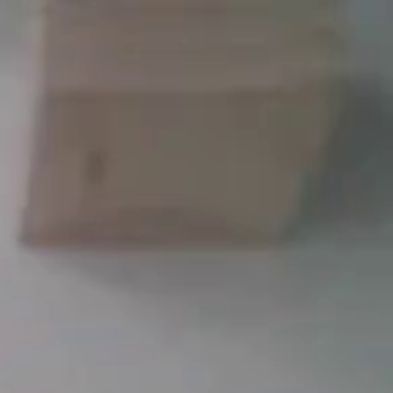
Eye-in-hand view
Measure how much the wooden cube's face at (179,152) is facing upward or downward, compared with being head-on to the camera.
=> 55 degrees down
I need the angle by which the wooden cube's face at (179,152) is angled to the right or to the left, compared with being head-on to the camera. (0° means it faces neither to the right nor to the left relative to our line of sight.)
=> 3 degrees right
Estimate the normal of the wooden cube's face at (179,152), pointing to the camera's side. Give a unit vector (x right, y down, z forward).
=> (0.03, 0.84, -0.55)
